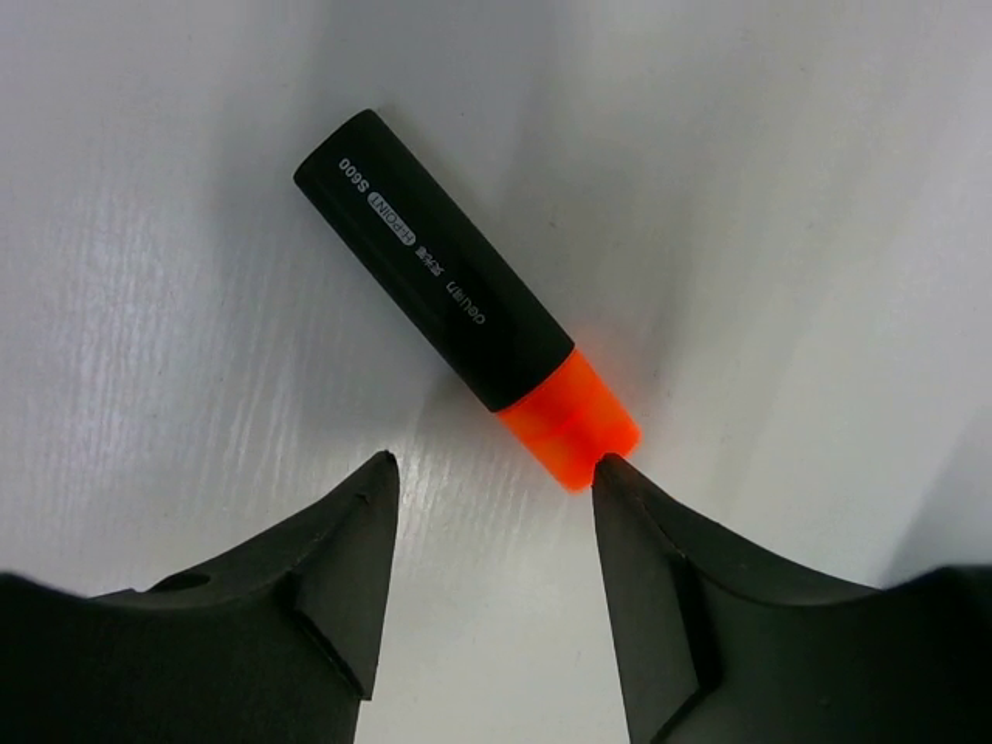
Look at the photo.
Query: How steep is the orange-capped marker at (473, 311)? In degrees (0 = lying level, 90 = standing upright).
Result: 6°
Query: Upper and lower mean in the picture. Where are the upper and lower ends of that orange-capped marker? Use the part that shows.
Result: (327, 140) and (608, 470)
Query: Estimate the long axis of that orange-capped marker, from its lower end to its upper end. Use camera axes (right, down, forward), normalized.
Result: x=-0.64, y=-0.74, z=-0.21
